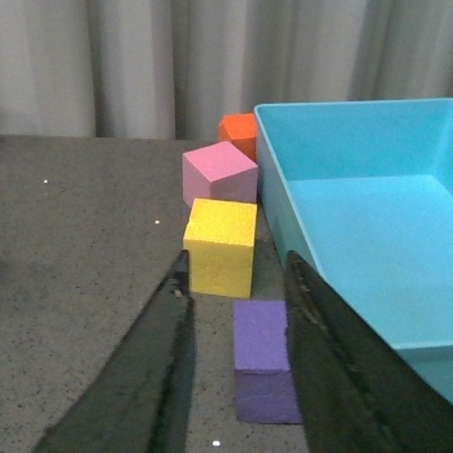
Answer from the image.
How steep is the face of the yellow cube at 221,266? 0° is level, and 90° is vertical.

89°

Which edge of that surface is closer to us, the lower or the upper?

upper

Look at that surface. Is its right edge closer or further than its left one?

closer

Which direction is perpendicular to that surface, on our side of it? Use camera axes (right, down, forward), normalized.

(-0.12, 0.64, -0.76)

